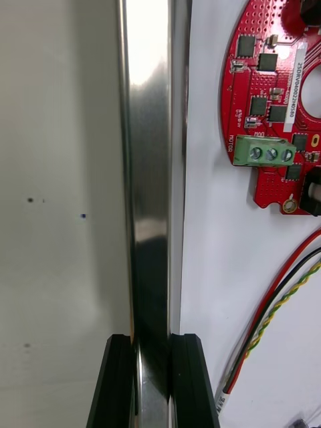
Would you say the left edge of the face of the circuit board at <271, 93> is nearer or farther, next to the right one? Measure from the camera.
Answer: Nearer.
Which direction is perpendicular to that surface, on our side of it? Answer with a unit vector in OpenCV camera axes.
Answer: x=0.11, y=0.32, z=-0.94
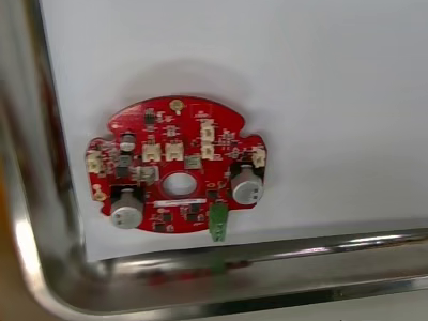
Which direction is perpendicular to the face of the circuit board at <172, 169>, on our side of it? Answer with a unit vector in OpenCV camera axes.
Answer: x=0.10, y=0.60, z=-0.79
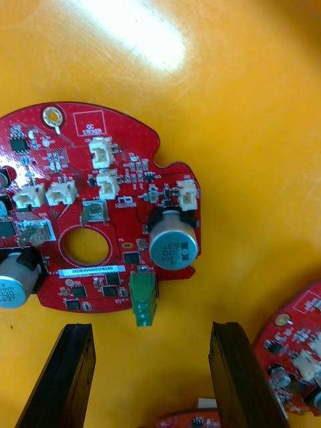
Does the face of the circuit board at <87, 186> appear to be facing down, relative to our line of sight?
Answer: Yep.
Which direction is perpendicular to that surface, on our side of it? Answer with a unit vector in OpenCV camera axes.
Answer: x=0.03, y=0.48, z=-0.88
